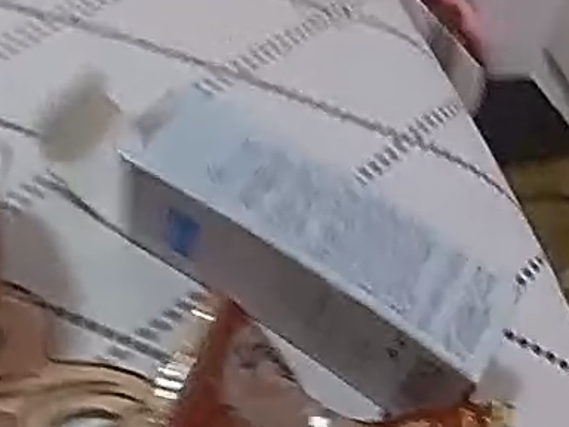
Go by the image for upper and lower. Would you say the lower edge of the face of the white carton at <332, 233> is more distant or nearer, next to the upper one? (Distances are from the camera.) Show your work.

Normal (right, down, forward): x=0.23, y=-0.65, z=-0.72
Result: nearer

